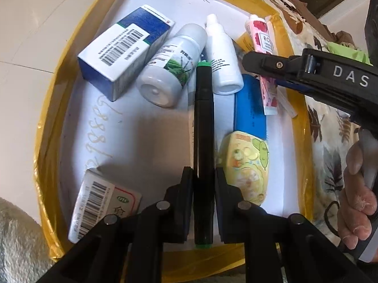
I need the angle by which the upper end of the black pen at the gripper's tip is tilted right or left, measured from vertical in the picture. 0 deg
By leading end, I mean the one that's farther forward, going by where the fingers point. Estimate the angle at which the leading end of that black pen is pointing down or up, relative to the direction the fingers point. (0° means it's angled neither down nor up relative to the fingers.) 60 deg up
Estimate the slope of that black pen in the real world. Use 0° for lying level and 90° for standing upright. 1 deg
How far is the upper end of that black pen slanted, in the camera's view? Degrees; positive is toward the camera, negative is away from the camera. -6
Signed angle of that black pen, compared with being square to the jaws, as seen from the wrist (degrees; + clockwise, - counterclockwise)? 0
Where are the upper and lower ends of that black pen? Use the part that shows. 204,61 and 204,246
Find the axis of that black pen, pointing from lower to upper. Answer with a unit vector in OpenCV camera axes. (0.02, -0.99, 0.16)
